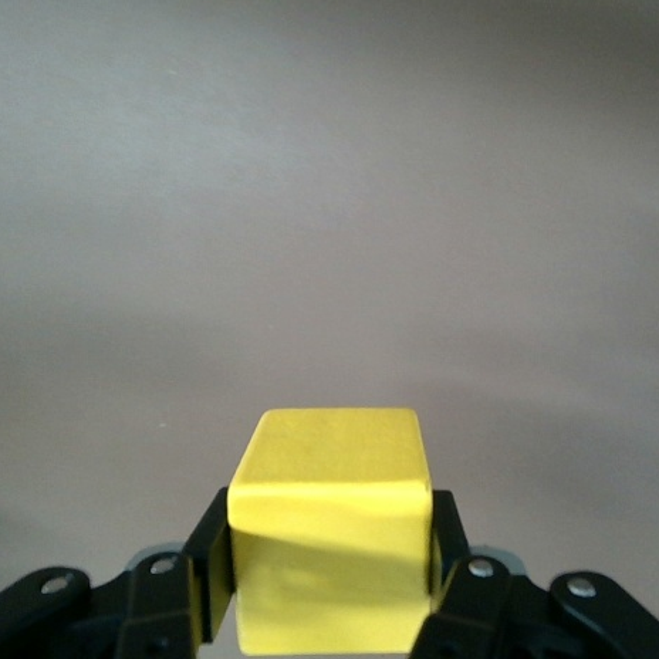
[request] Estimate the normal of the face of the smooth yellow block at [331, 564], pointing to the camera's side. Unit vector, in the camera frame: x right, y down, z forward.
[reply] (-0.09, 0.18, -0.98)
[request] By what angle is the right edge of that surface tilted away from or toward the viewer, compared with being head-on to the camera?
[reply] 5° toward
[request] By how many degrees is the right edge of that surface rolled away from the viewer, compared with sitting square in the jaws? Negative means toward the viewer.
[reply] -1
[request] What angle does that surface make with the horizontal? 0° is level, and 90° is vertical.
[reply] 2°
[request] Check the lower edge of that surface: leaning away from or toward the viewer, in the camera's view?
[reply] away
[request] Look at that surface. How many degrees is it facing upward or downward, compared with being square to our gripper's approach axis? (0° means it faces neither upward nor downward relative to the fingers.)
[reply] 3° down
